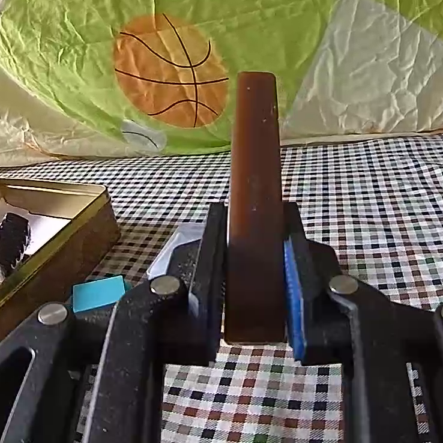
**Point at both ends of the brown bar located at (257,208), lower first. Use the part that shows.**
(254,343) and (258,72)

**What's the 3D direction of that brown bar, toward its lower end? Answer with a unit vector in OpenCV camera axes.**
[-0.06, 0.93, -0.37]

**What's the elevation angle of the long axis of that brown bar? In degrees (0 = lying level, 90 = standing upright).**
36 deg

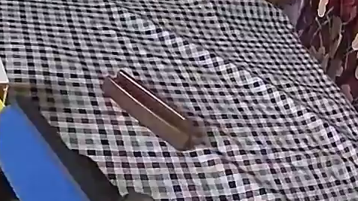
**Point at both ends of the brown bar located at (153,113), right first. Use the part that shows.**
(200,150) and (105,77)

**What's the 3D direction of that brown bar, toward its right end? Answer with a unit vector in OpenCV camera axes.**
[0.80, 0.53, -0.28]

